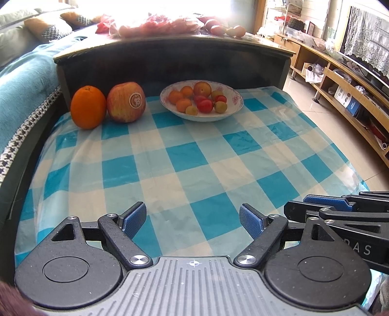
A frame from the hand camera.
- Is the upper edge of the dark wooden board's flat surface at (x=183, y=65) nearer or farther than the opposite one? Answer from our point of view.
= Nearer
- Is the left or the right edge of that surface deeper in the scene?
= The right edge
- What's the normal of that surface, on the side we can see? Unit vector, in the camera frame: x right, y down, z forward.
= [0.23, 0.73, -0.64]
